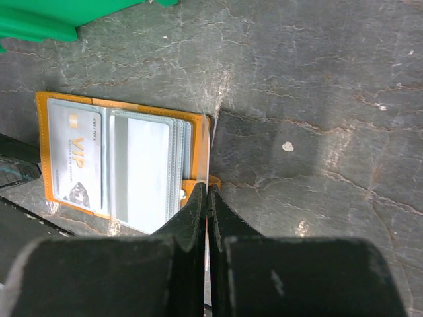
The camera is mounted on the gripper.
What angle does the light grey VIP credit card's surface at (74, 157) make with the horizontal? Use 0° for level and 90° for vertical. 2°
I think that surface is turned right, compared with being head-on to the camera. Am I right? no
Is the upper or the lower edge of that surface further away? lower
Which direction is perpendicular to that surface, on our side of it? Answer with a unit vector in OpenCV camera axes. (-0.36, 0.22, -0.91)
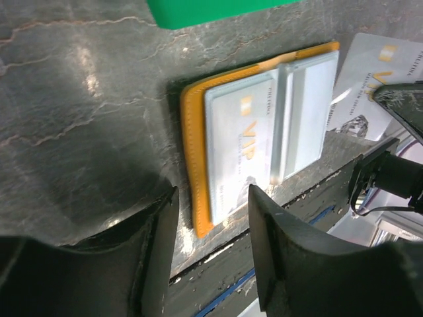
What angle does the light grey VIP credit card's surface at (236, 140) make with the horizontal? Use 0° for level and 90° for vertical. 1°
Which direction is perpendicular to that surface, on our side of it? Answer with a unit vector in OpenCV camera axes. (0.65, 0.37, -0.66)
